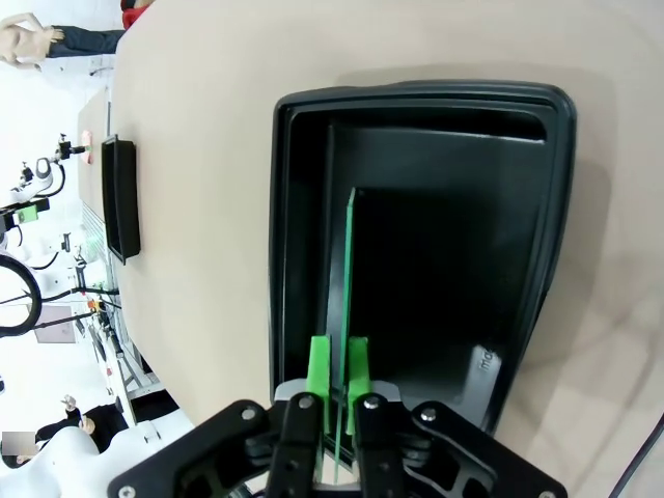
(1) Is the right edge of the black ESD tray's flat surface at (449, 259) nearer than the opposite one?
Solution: yes
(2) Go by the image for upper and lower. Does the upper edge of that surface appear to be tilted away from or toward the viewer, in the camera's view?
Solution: toward
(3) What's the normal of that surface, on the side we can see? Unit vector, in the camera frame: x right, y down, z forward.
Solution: (-0.71, 0.14, -0.69)
